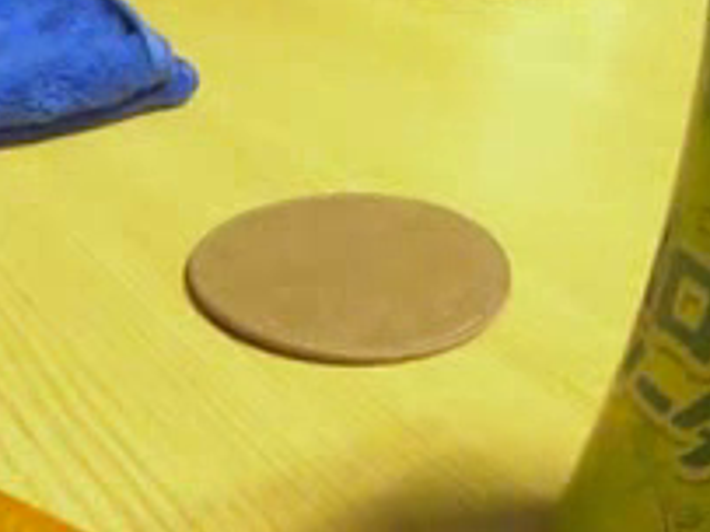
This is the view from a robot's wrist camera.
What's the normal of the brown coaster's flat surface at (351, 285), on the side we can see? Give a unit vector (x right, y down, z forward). (0.05, -0.86, -0.50)
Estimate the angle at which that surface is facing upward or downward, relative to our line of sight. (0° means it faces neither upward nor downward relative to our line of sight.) 59 degrees upward.
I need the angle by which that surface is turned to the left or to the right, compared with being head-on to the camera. 5 degrees to the right.
